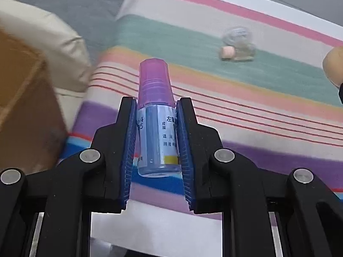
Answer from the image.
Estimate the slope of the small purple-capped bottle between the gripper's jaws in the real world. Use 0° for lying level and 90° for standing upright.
1 degree
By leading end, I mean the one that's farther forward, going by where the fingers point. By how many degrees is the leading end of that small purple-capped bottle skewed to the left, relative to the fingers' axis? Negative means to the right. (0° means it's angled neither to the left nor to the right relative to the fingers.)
3
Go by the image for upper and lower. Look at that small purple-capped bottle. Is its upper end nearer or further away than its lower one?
further away
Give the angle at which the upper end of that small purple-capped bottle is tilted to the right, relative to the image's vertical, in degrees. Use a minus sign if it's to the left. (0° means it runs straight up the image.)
-3
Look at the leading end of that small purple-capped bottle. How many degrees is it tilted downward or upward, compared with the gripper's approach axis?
upward by 31 degrees
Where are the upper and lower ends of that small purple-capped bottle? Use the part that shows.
column 152, row 58 and column 159, row 176
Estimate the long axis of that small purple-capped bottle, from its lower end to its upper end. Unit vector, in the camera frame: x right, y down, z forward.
[-0.08, -0.91, 0.40]
